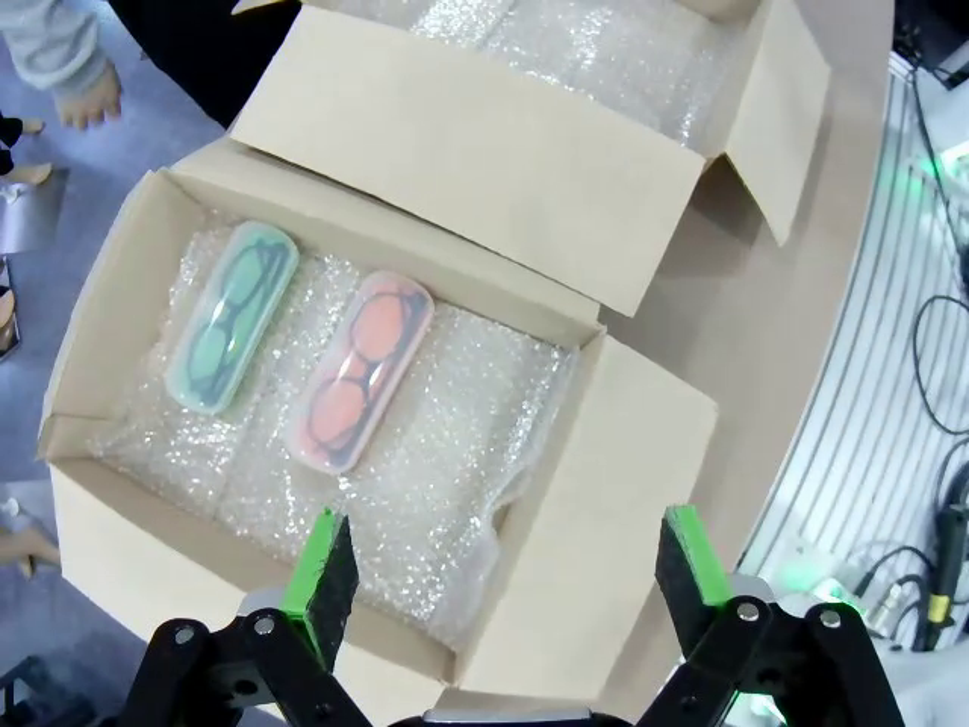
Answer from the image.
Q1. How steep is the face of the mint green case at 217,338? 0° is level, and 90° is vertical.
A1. 2 degrees

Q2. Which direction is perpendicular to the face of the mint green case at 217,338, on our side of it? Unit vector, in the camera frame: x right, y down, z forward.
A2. (-0.02, -0.12, -0.99)

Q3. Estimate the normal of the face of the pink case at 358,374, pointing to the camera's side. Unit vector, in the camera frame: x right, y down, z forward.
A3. (0.01, -0.11, -0.99)

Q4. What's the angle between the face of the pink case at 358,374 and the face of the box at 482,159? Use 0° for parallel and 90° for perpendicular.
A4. 23 degrees

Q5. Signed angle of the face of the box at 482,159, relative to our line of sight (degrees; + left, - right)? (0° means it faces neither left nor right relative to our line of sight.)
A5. 10

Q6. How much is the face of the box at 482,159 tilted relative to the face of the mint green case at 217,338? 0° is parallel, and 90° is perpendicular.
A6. 22 degrees

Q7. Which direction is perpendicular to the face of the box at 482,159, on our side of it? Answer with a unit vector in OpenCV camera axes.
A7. (-0.18, 0.23, -0.96)

